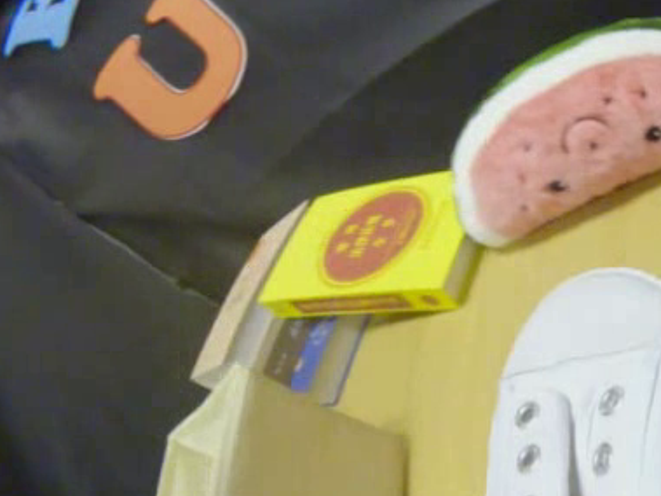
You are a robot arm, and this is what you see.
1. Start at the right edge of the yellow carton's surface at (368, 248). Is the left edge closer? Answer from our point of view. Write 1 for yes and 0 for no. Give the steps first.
Normal (right, down, forward): [-0.62, -0.56, -0.54]
Result: 0
